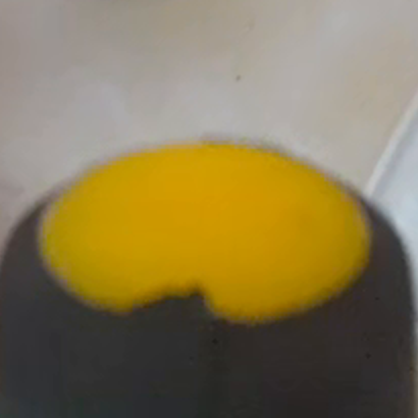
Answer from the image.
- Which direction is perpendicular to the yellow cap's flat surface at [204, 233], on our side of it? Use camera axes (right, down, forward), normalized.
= [-0.03, -0.78, -0.63]
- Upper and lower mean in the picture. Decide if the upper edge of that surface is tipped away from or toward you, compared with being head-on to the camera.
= Away.
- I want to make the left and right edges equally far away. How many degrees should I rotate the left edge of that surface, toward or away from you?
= Turn it 3° toward me.
